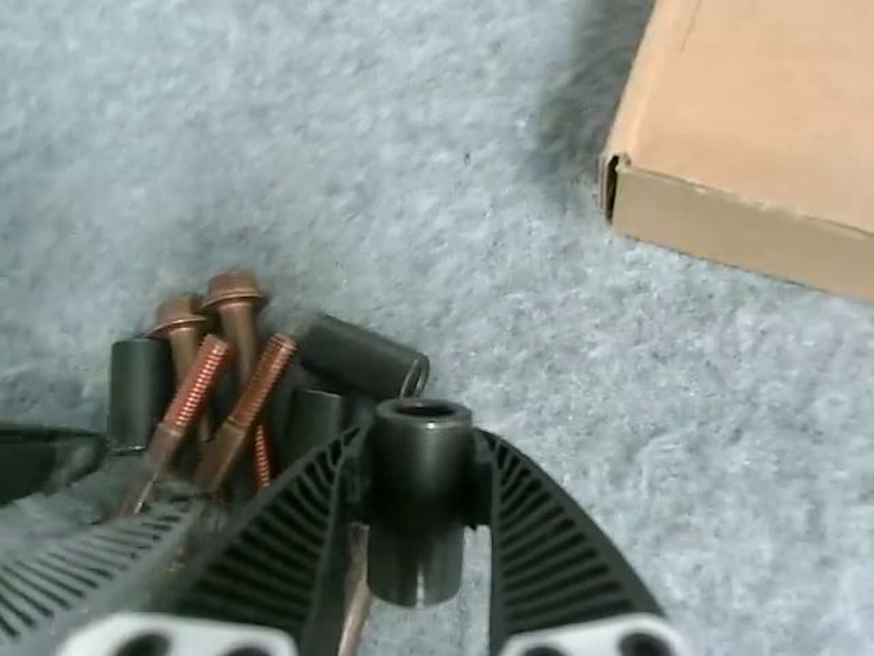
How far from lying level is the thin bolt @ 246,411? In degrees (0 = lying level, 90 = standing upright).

2°

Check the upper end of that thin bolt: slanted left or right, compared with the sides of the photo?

Right

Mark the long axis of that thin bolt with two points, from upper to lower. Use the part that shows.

288,337 and 201,490

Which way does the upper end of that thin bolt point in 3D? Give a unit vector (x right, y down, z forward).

(0.46, -0.88, 0.11)

